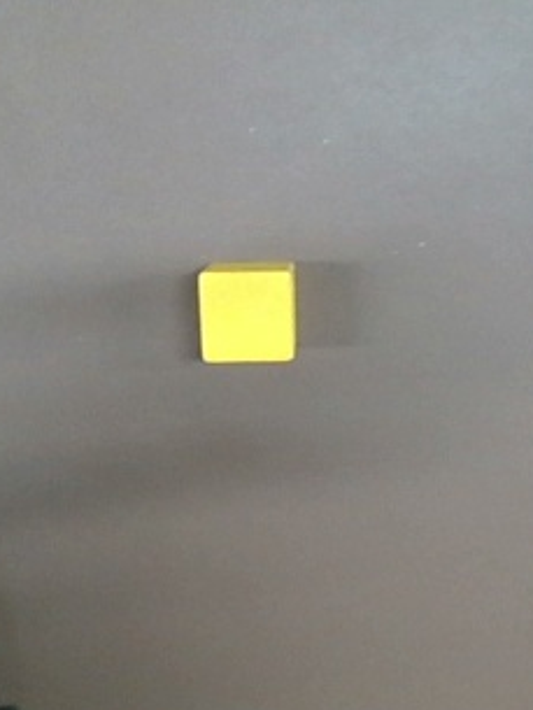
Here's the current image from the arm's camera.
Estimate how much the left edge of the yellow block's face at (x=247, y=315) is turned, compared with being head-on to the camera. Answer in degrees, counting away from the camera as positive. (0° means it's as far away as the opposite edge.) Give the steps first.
Normal (right, down, forward): (-0.08, 0.18, -0.98)
Result: 6
